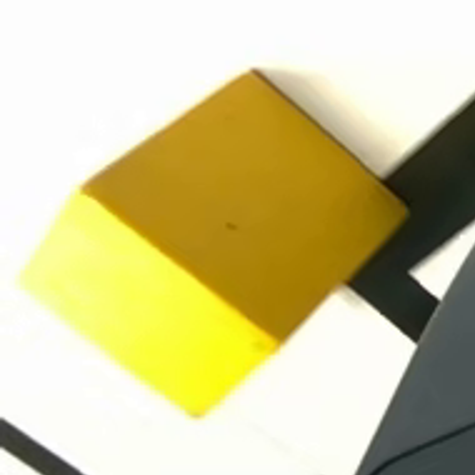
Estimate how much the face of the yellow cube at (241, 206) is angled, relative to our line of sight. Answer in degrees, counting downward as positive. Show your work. Normal (right, down, forward): [0.33, -0.40, -0.85]
Result: -27
